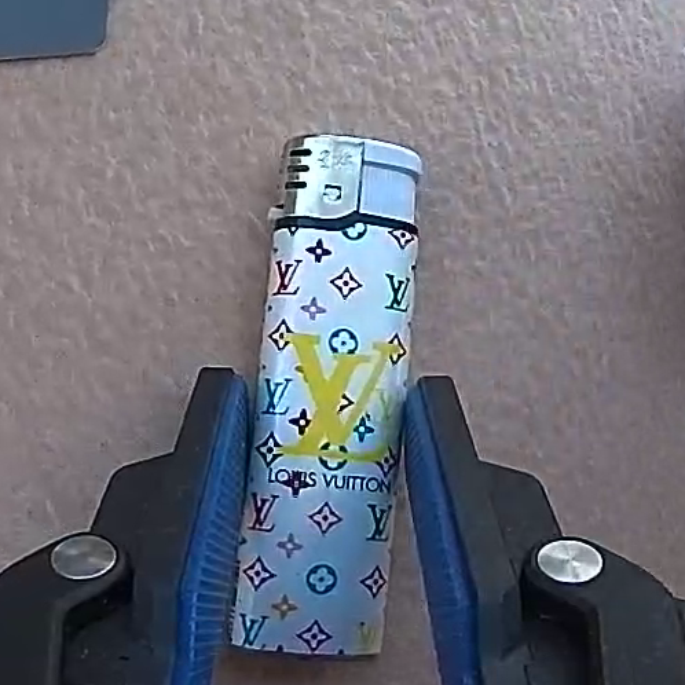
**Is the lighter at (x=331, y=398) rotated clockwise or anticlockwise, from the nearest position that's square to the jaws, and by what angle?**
Clockwise by 7 degrees.

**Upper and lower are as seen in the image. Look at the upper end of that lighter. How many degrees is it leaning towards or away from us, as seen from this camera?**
Away from us by 4 degrees.

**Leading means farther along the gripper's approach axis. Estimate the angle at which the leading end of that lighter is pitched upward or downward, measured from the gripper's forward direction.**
Upward by 56 degrees.

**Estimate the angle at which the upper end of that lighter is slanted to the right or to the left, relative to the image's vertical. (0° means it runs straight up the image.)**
To the right by 6 degrees.

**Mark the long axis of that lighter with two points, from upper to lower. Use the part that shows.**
(x=358, y=136) and (x=302, y=658)

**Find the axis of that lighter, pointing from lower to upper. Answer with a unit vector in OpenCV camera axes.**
[0.10, -0.99, 0.13]

